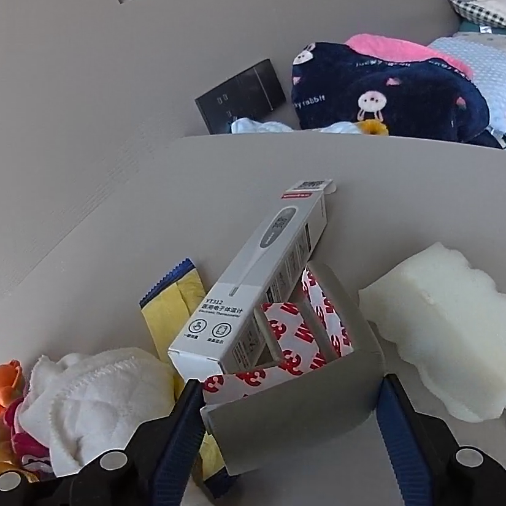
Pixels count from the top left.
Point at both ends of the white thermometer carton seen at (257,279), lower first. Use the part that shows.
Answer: (192,384) and (325,175)
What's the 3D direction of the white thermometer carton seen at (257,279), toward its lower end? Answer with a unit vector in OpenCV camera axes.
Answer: x=-0.41, y=0.58, z=-0.71
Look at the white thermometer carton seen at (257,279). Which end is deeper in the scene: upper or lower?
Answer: Upper
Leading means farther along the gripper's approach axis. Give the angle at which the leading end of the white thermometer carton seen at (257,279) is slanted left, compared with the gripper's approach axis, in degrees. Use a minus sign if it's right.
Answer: -22
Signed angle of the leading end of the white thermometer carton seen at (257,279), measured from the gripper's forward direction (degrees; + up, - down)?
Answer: 29
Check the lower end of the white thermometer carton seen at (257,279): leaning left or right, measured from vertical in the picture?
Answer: Left
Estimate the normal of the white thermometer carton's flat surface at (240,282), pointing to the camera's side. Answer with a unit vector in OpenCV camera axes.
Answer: x=-0.24, y=-0.82, z=-0.52
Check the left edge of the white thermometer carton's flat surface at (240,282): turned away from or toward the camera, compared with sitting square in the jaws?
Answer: Away
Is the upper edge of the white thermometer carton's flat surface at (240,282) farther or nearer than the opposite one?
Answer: Farther
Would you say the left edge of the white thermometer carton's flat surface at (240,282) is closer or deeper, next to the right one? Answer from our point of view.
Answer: Deeper
